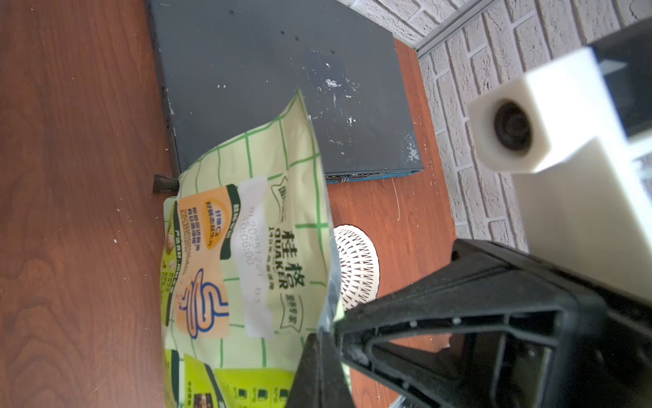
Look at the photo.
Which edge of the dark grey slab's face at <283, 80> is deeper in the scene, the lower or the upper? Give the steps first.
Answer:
Normal (right, down, forward): (0.60, -0.19, -0.78)
Result: The upper edge.
